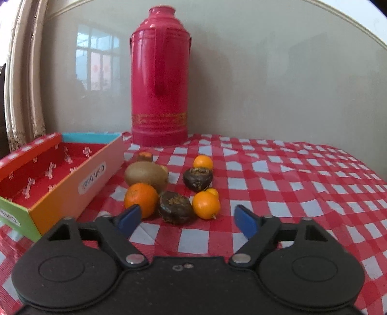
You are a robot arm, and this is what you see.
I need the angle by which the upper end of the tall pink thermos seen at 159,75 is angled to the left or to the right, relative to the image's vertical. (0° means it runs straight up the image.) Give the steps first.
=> Ends: upper 161,5; lower 160,147
Result: 0°
